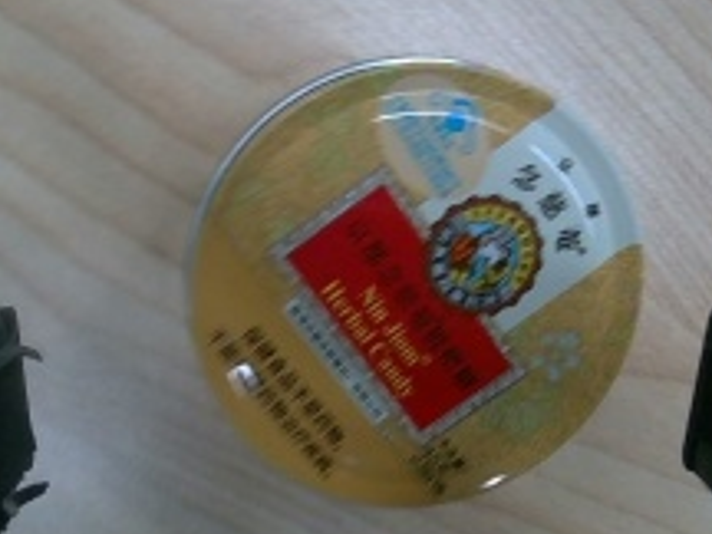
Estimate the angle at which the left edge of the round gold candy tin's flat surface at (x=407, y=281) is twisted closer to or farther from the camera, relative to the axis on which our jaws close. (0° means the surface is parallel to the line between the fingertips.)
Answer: closer by 4 degrees
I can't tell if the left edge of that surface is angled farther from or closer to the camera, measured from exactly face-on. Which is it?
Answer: closer
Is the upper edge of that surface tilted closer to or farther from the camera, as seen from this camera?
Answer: closer
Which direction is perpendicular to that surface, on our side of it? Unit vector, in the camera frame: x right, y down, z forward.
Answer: (0.16, 0.24, -0.96)
